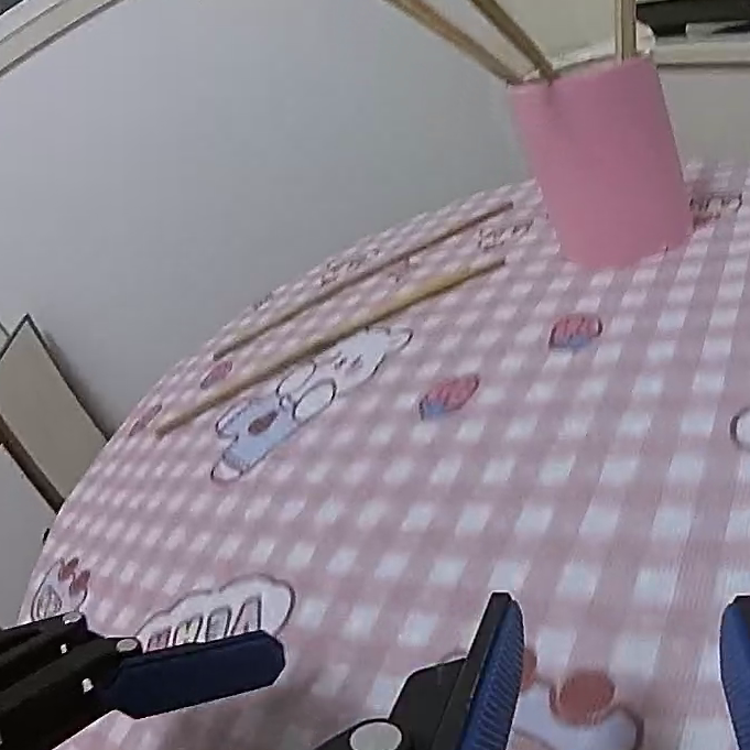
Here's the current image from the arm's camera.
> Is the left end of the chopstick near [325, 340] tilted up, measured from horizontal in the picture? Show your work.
Ends: left [156, 433]; right [502, 257]
Result: No
